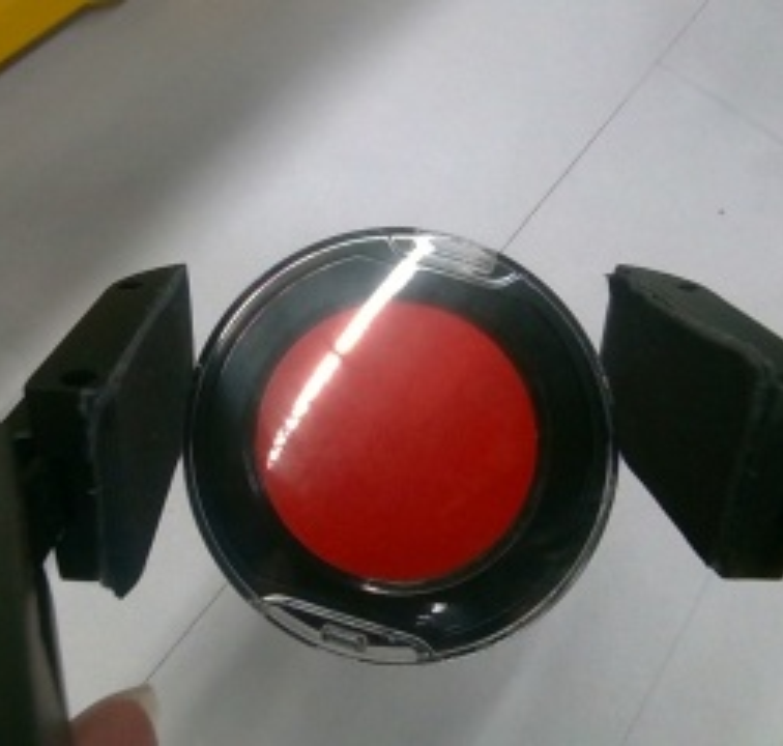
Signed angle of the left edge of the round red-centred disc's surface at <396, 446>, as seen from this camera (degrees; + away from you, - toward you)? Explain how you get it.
Normal (right, down, forward): [0.06, -0.20, -0.98]
Result: -4

